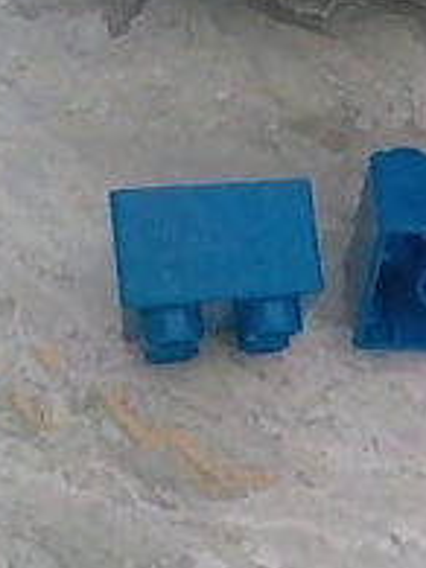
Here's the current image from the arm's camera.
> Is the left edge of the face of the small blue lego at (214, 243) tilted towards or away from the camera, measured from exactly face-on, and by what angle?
3° towards.
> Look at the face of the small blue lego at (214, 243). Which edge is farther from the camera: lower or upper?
Upper.
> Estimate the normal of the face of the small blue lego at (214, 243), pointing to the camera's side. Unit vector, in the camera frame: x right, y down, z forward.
(0.04, -0.20, -0.98)
